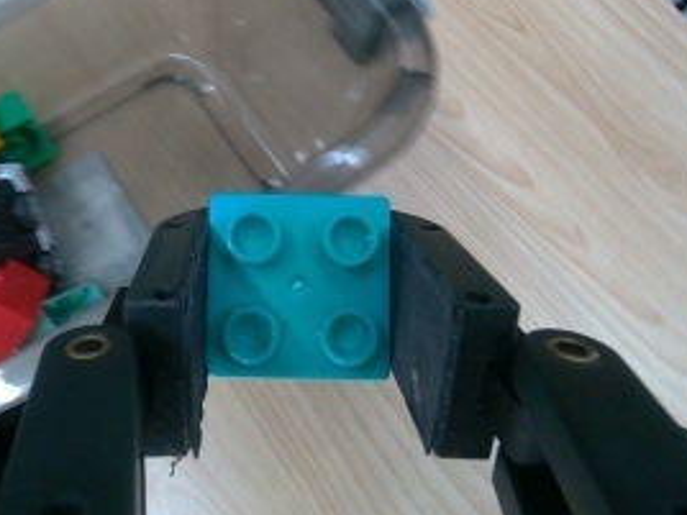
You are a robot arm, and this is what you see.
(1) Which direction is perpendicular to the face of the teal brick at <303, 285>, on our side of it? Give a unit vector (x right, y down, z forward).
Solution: [0.17, 0.00, -0.99]
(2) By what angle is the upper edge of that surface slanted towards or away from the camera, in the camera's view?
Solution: 3° towards
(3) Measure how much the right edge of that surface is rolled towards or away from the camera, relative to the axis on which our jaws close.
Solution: 1° towards
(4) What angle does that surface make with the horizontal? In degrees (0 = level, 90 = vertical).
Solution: 14°
